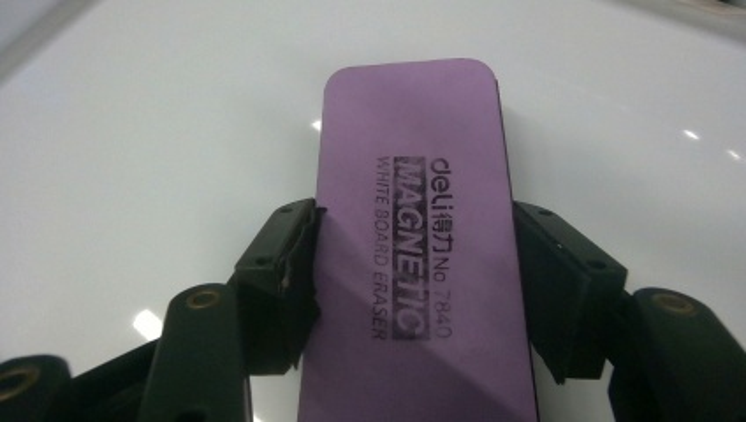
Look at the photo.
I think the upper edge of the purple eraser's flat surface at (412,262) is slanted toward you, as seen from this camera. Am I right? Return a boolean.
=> false
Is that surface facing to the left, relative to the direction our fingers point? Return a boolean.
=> true
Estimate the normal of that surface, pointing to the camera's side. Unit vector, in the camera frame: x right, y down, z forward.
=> (-0.13, -0.31, -0.94)
